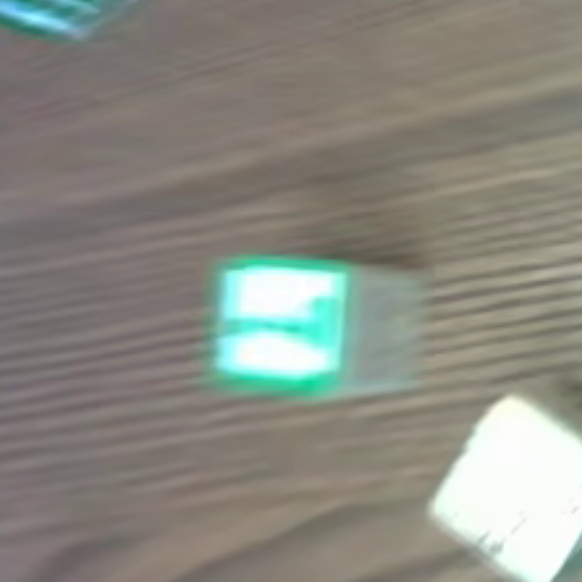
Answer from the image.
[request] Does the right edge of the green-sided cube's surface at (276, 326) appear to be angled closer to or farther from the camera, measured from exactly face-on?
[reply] Closer to the camera
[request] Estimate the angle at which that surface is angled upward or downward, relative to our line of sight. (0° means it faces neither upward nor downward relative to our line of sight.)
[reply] 2° downward
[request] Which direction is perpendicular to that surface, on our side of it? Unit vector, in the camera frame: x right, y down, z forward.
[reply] x=-0.66, y=0.00, z=-0.76
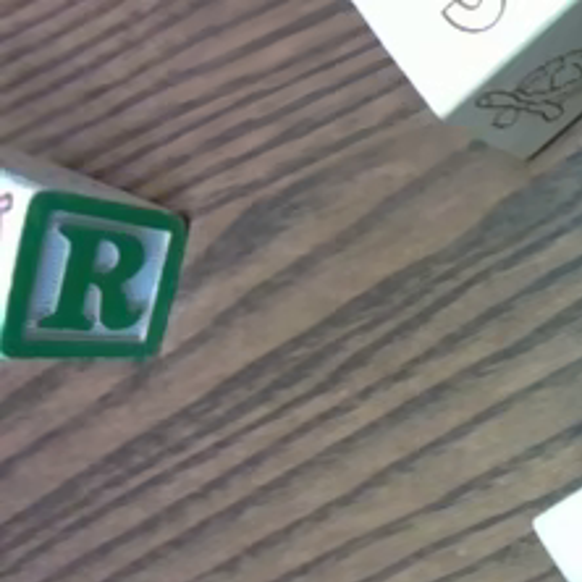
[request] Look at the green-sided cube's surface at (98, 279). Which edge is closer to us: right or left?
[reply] The left edge
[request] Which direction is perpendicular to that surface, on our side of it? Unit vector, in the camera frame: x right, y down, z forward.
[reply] x=0.73, y=0.29, z=-0.61
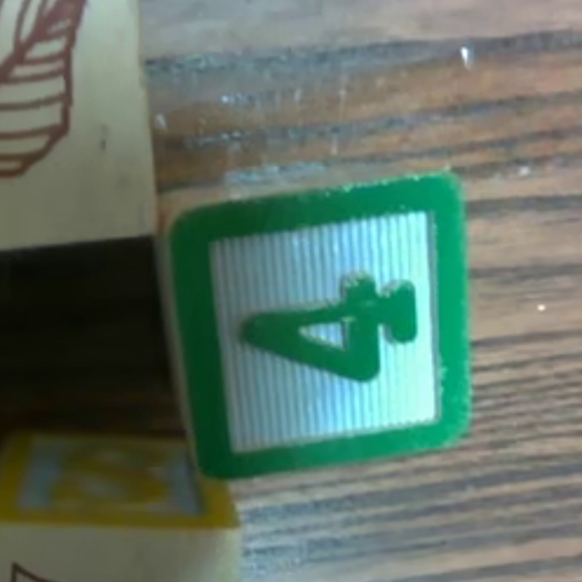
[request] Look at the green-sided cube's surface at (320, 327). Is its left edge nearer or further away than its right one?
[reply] Nearer
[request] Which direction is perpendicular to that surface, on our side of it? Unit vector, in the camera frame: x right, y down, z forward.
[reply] x=0.25, y=0.15, z=-0.96
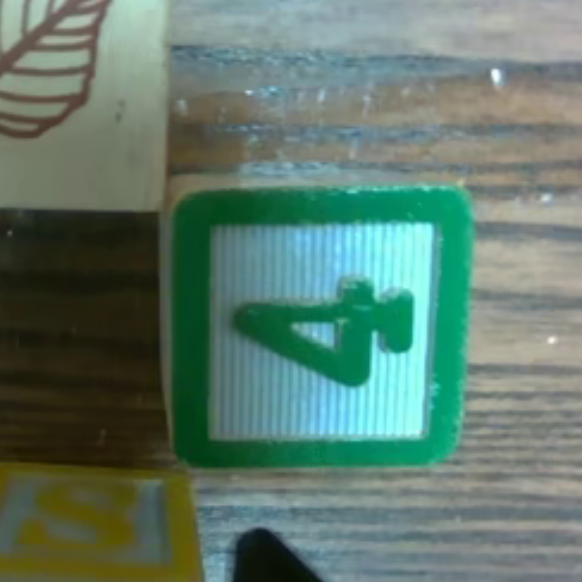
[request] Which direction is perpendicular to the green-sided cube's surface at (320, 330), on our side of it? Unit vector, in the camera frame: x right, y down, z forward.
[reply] x=0.19, y=0.17, z=-0.97
